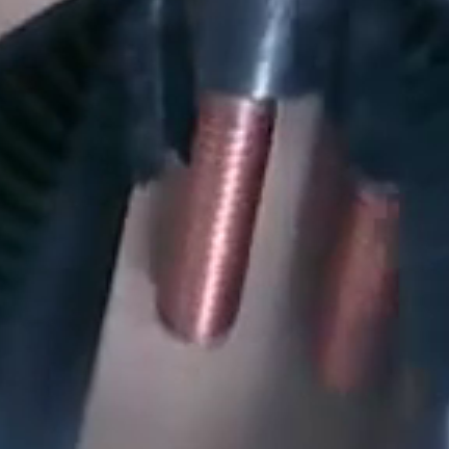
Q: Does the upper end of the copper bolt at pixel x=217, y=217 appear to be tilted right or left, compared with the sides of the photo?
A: right
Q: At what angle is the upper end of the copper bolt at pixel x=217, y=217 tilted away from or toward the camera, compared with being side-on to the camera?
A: toward the camera by 30 degrees
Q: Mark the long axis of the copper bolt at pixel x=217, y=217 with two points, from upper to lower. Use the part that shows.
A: x=244, y=98 and x=189, y=342
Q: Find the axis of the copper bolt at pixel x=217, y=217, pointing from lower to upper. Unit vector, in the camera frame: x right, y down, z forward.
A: [0.19, -0.85, -0.49]
